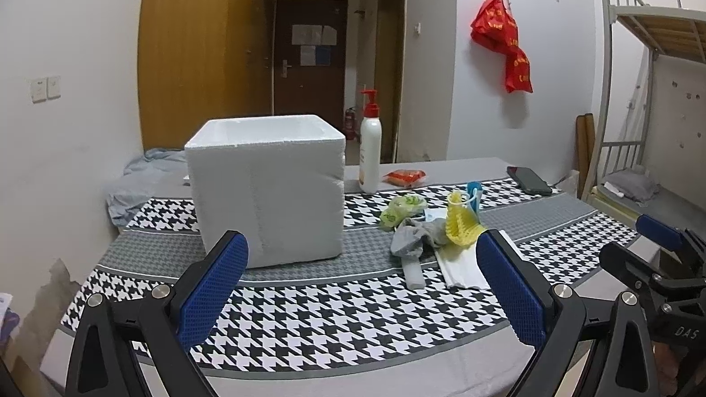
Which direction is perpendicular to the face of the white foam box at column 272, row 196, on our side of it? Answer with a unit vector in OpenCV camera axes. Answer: x=0.35, y=0.42, z=-0.84
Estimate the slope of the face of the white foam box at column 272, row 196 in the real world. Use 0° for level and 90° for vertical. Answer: 90°
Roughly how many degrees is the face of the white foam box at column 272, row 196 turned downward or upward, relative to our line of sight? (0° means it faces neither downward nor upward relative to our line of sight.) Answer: Down by 25°
